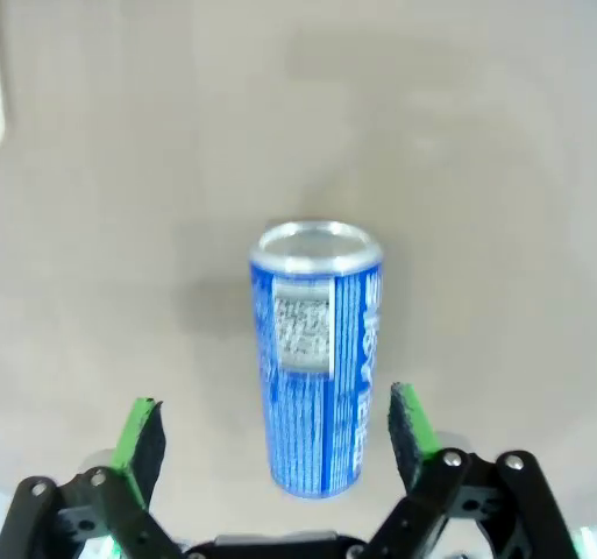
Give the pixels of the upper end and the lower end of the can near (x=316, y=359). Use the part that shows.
(x=313, y=221) and (x=316, y=497)
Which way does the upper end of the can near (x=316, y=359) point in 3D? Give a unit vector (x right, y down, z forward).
[-0.04, -0.92, -0.39]
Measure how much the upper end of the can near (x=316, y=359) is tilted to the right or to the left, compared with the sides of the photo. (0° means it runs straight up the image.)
left by 1°
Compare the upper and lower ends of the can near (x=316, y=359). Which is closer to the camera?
upper
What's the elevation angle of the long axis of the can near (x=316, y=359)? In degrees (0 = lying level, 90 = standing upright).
0°
